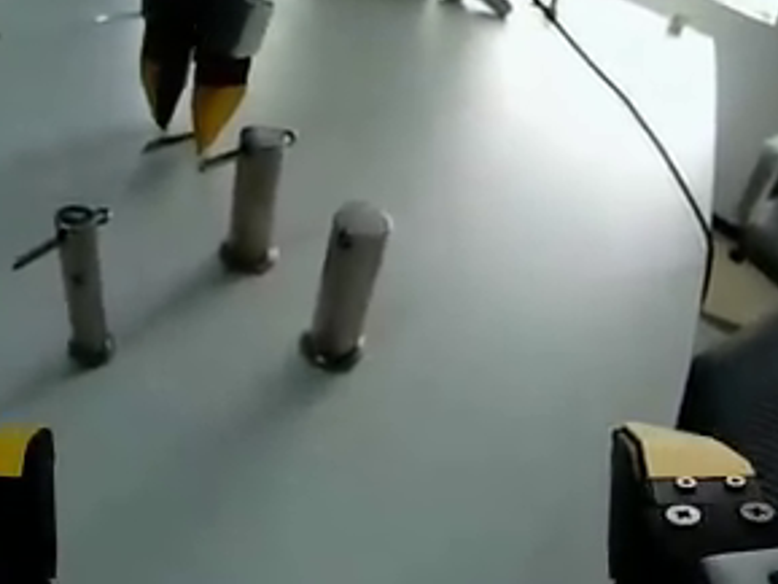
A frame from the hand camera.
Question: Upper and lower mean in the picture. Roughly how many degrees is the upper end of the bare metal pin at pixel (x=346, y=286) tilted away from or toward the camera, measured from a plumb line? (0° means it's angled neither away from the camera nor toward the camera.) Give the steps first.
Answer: Ends: upper (x=366, y=203); lower (x=325, y=369)
Axis, lower to upper (right, down, forward): (0.22, -0.74, -0.63)
Up: (0.23, -0.73, -0.64)
Result: 0 deg

